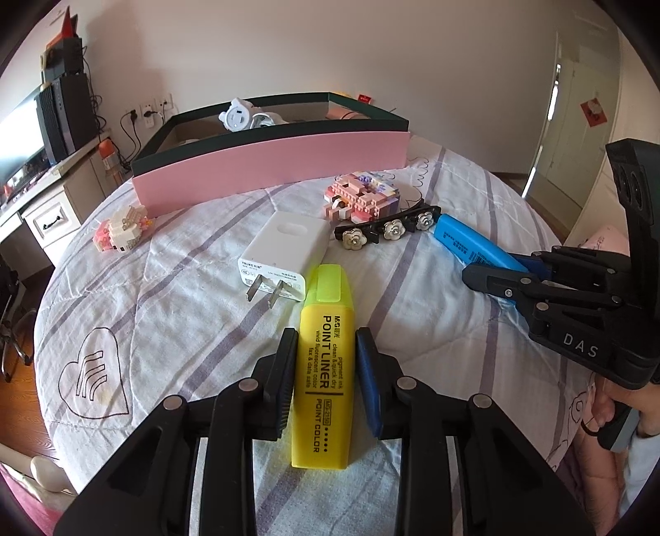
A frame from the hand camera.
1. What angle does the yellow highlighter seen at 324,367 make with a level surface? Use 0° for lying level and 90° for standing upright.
6°
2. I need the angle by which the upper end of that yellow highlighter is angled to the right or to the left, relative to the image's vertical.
Right by 3°
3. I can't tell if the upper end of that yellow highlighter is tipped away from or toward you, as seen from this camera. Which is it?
Away
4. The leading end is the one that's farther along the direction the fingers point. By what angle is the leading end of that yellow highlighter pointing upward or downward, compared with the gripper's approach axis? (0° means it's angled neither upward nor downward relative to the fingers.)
Up by 37°
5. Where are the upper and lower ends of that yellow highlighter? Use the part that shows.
329,263 and 318,469
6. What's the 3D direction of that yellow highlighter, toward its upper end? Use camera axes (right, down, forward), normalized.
(0.04, -0.79, 0.62)
